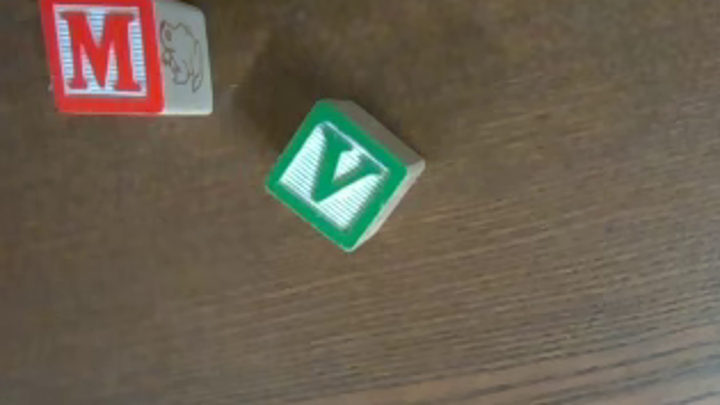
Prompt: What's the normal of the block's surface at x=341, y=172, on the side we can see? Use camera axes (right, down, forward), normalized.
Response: (-0.25, 0.12, -0.96)

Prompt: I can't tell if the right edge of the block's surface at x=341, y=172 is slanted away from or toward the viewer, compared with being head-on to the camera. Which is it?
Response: Toward.

